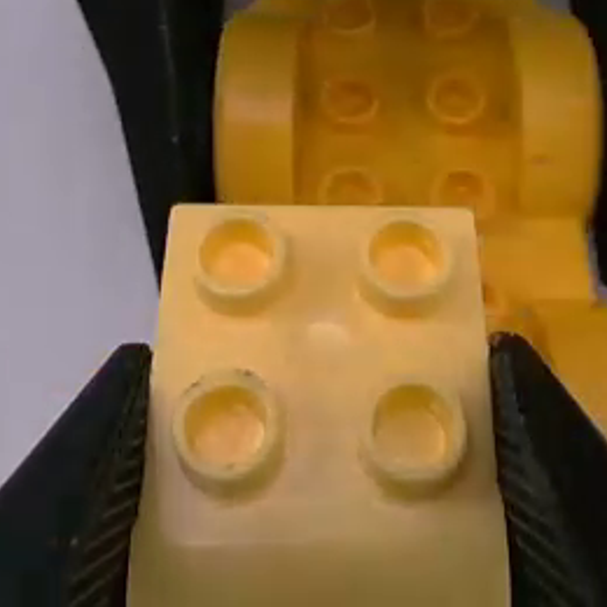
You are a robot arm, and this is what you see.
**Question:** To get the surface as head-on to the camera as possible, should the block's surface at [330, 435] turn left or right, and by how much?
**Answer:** turn it left by 1°

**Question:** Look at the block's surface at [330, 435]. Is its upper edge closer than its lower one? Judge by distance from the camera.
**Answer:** no

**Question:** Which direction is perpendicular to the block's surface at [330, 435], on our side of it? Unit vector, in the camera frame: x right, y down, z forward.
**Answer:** x=0.00, y=-0.38, z=-0.92

